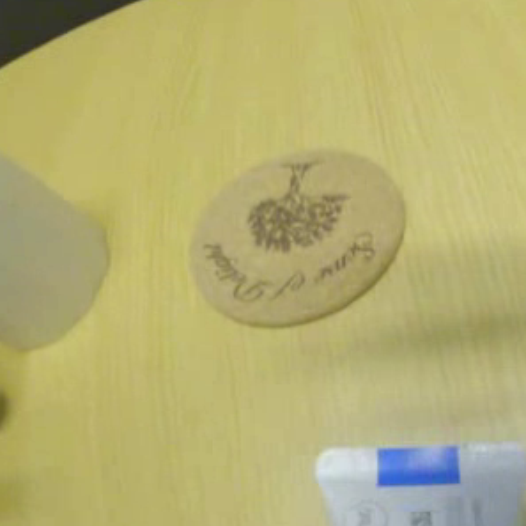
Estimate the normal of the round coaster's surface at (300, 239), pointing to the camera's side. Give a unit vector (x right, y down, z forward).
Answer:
[-0.37, -0.50, -0.78]
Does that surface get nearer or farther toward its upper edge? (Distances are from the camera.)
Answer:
farther
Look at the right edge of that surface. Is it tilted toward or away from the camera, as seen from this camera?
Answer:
toward
